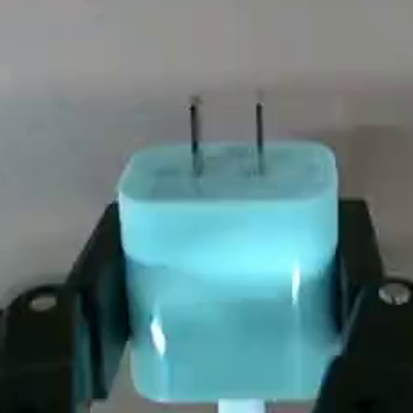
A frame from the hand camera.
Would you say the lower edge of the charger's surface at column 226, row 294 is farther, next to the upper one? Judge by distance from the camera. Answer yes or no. yes
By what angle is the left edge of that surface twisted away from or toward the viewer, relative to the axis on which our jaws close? toward by 2 degrees
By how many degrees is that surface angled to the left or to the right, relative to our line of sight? left by 2 degrees
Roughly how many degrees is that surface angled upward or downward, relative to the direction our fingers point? 0 degrees
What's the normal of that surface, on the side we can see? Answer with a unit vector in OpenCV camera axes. [-0.06, 0.42, -0.91]
